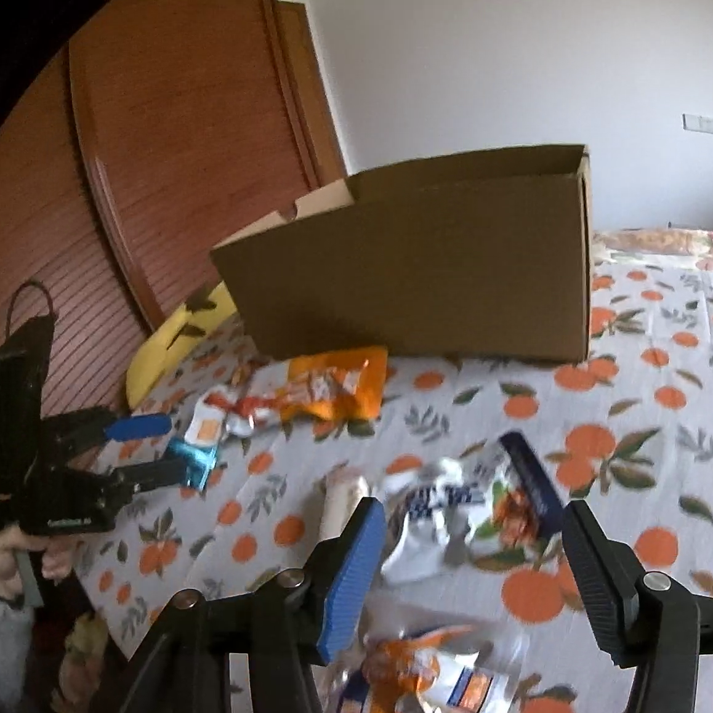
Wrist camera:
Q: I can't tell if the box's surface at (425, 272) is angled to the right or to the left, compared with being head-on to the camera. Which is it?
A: to the left
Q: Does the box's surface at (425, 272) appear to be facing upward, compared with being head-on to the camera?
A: nope
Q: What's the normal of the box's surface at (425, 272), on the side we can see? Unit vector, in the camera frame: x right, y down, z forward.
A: x=-0.46, y=0.63, z=-0.63
